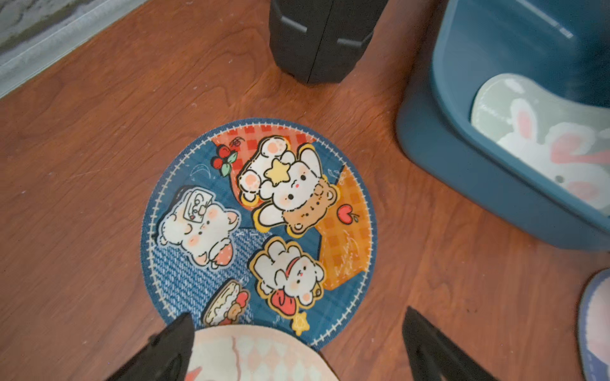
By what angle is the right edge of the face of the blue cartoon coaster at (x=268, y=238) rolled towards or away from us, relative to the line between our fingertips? away from us by 11°
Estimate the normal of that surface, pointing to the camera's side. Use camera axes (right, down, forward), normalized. [0.21, -0.26, -0.94]
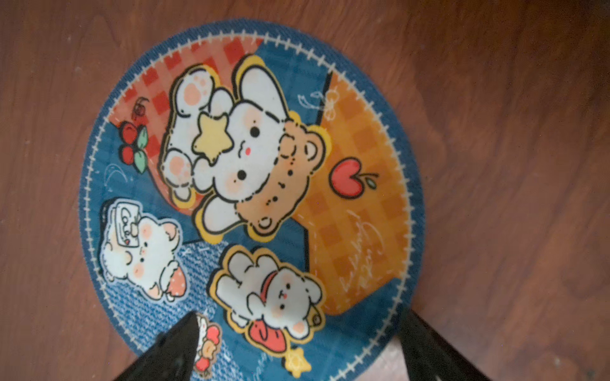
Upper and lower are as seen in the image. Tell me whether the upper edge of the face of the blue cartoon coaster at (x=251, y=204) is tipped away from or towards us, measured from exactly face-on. towards us
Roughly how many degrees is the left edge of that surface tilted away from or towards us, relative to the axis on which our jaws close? away from us by 10°
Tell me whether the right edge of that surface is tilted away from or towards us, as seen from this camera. towards us
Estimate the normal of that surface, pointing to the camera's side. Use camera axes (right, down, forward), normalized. [-0.16, 0.09, -0.98]
